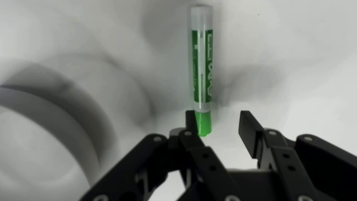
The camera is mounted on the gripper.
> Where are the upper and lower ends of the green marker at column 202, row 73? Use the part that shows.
column 200, row 3 and column 203, row 136
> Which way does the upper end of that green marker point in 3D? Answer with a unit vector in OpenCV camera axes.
x=-0.06, y=-0.93, z=-0.36
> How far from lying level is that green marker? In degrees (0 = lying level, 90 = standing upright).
1°
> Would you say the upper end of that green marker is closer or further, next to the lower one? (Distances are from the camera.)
Closer
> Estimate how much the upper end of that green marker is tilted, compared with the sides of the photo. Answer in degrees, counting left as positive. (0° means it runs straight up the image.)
1
